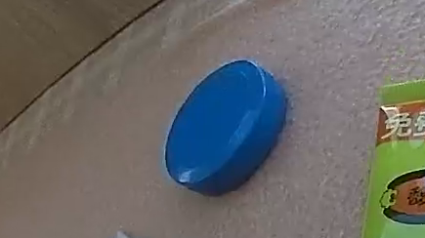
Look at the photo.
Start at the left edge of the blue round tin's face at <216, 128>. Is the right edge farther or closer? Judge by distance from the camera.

Closer

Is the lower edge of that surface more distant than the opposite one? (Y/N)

N

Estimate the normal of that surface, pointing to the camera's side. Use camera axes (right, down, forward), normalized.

x=-0.71, y=-0.44, z=-0.54

